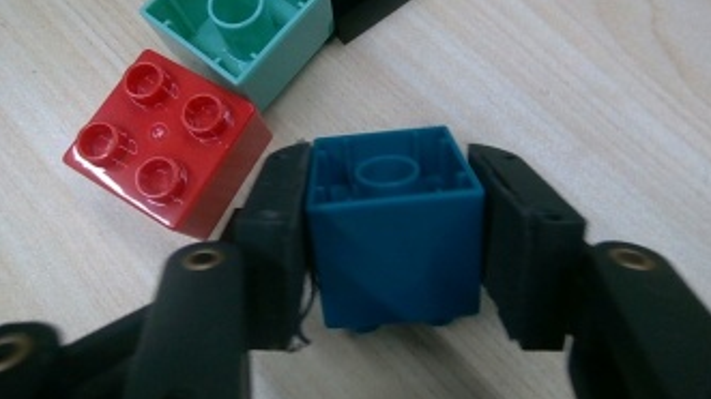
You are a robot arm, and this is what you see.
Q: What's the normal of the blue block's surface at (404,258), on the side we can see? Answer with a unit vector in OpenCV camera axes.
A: (0.05, 0.42, -0.90)
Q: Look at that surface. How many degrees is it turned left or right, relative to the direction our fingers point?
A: 2° right
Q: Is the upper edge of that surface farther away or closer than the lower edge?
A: closer
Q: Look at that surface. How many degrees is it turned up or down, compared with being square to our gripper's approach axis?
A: 1° down
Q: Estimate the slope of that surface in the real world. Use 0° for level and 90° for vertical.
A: 37°
